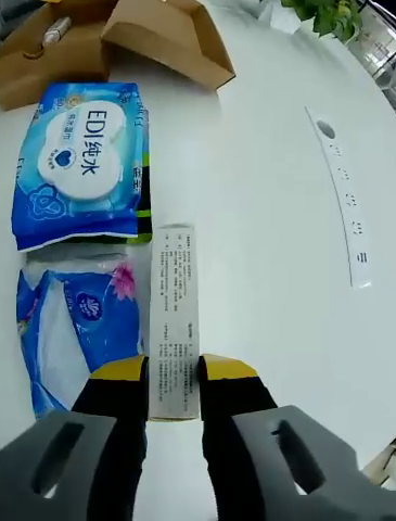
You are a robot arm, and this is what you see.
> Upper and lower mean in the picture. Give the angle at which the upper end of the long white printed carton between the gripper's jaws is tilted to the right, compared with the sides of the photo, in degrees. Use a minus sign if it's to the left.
-1
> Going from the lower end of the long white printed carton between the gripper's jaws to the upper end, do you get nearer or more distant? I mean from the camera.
more distant
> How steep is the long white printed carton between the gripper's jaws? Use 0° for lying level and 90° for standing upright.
23 degrees
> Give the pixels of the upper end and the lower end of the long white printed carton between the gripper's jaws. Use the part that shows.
[173, 224] and [175, 420]
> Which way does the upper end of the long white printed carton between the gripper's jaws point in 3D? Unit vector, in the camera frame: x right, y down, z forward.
x=-0.06, y=-0.86, z=0.51
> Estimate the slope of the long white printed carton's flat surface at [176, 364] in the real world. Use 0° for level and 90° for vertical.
26 degrees
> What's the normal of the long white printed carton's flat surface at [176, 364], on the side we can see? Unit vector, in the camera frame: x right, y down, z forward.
x=0.07, y=-0.54, z=-0.84
